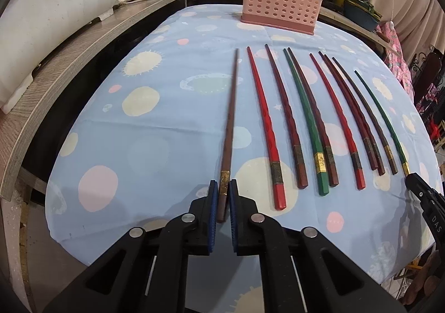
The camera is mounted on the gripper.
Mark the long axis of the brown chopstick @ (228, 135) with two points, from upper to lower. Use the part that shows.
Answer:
(237, 48) and (219, 222)
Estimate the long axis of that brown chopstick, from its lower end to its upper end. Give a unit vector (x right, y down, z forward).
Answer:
[0.10, -0.89, 0.45]
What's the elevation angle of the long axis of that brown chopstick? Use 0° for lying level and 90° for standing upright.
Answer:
0°
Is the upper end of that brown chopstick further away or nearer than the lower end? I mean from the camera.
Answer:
further away
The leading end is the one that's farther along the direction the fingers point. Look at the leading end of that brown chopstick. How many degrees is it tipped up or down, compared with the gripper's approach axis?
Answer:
42° up
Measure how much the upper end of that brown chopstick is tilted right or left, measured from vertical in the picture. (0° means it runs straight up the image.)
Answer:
6° right
